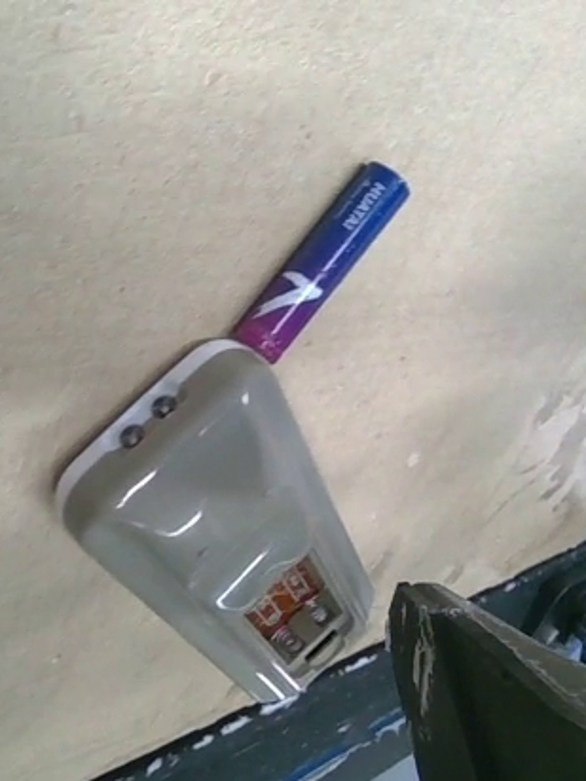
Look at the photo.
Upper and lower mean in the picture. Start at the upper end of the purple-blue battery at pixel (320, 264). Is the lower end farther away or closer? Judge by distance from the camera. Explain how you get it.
Ends: lower (251, 351); upper (392, 170)
Axis, upper to lower (right, down, forward): [-0.61, 0.78, -0.09]
Result: closer
